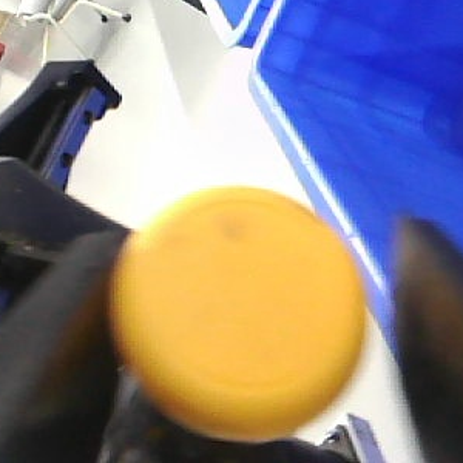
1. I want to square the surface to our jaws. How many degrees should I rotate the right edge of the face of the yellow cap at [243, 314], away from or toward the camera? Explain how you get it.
Normal (right, down, forward): (0.05, -0.37, -0.93)
Line between the fingertips: (1.00, -0.03, -0.03)
Result: turn it toward the camera by 5°
